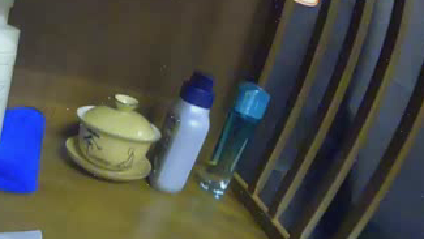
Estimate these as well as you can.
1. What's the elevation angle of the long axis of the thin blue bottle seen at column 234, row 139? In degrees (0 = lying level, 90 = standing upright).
88 degrees
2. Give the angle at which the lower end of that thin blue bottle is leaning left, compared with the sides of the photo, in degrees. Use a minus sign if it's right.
25
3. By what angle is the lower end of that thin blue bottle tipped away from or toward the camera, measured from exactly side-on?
17 degrees away from the camera
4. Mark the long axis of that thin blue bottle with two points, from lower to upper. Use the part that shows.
column 207, row 193 and column 258, row 84
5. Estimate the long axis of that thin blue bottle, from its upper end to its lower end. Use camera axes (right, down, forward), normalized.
x=-0.36, y=0.90, z=0.26
